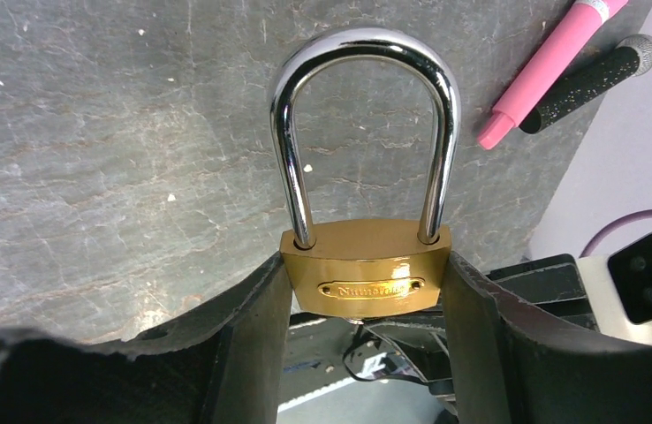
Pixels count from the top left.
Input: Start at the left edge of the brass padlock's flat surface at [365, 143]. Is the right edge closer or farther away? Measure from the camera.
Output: Farther away
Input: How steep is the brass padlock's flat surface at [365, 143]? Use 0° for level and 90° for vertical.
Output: 0 degrees
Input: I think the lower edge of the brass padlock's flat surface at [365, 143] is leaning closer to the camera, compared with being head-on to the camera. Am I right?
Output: No
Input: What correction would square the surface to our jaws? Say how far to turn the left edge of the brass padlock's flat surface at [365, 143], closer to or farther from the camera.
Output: Turn it farther from the camera by 36 degrees
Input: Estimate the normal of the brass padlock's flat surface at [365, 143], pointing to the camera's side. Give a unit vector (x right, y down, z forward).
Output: [0.51, 0.47, -0.72]
